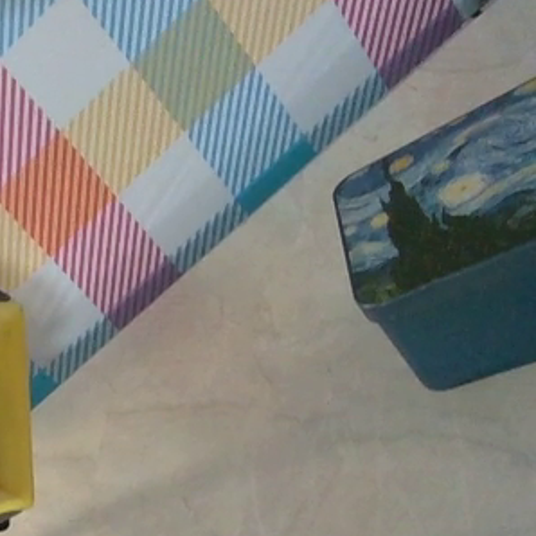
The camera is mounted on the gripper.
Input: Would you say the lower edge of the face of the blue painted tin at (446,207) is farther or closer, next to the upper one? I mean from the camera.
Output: closer
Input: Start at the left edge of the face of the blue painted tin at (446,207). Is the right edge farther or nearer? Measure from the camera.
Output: nearer
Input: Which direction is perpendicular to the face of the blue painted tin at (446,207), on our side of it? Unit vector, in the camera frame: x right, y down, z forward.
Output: [-0.51, -0.68, -0.53]
